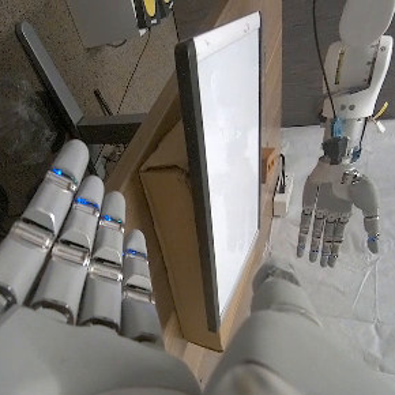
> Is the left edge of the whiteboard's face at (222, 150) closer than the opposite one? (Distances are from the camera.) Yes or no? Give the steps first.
Normal (right, down, forward): [0.92, 0.07, -0.38]
Result: Yes
